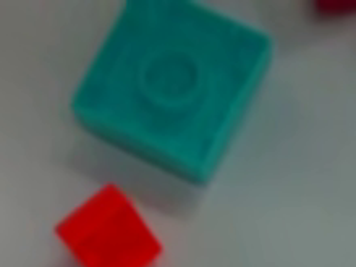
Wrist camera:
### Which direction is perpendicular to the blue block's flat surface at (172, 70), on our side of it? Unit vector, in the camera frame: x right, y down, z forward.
x=-0.09, y=-0.36, z=-0.93

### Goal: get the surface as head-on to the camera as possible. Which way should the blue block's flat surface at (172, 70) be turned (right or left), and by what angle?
turn it right by 6°

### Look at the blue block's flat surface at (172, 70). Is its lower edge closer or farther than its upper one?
closer

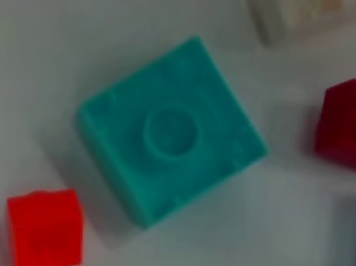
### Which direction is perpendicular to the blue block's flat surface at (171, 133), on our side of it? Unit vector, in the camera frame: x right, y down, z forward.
x=0.24, y=-0.25, z=-0.94

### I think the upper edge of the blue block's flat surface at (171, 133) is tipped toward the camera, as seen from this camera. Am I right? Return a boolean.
false

